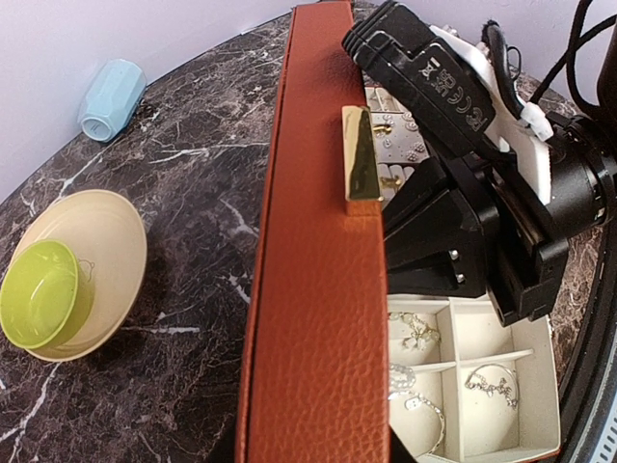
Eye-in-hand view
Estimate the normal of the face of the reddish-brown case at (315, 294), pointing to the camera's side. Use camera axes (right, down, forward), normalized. [-0.10, -0.49, -0.87]
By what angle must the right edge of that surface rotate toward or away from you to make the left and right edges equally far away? Turn it away from me by 5 degrees
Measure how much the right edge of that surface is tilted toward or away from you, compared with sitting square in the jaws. Toward by 6 degrees
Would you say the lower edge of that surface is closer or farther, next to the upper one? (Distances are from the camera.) Closer
